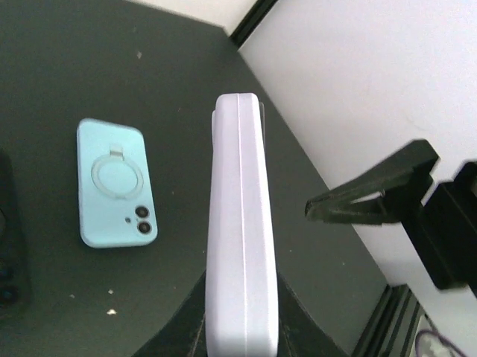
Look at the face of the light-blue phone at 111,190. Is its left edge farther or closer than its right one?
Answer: closer
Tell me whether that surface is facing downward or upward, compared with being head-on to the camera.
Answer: upward
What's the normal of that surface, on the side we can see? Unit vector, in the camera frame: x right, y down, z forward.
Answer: [0.62, -0.48, -0.62]
